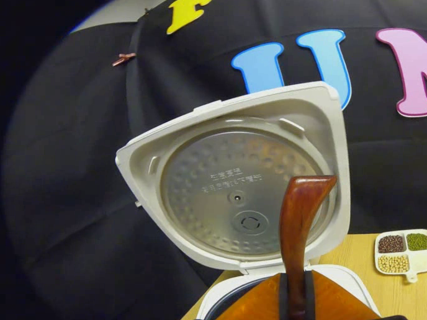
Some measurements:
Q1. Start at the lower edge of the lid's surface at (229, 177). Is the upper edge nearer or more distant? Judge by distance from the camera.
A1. nearer

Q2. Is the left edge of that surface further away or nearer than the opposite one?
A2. further away

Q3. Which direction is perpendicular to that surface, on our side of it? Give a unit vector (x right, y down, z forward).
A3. (-0.26, 0.37, -0.89)

